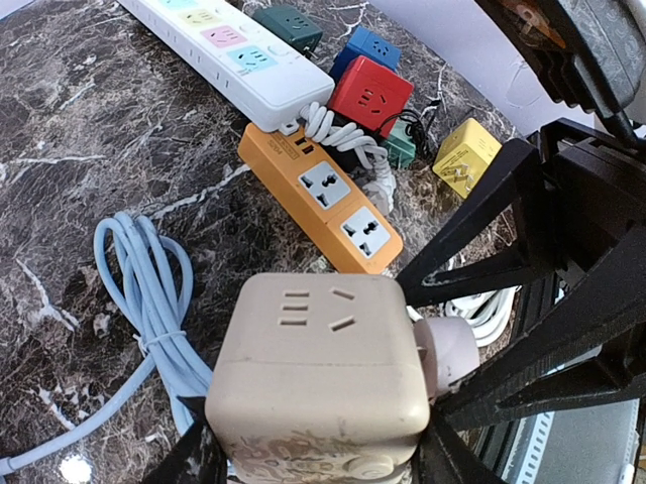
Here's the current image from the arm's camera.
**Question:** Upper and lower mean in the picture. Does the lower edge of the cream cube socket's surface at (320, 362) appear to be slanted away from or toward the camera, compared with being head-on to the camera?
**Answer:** Toward

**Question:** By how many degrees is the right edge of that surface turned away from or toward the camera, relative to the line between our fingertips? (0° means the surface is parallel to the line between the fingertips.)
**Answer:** Away by 1°

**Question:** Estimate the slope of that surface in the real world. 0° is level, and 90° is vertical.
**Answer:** 43°

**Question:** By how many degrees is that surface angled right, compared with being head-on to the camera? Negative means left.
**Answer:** 0

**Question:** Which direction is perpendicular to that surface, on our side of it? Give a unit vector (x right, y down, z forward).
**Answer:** [0.00, -0.86, -0.50]

